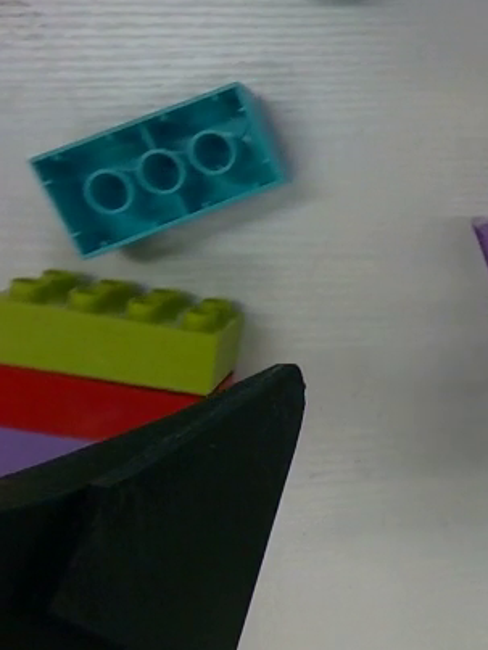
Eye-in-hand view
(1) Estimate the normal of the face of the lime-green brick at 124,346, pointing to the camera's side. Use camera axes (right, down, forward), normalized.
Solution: x=-0.21, y=0.16, z=-0.97
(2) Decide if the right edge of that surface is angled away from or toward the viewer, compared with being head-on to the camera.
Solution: toward the viewer
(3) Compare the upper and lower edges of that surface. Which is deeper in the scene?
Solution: the lower edge
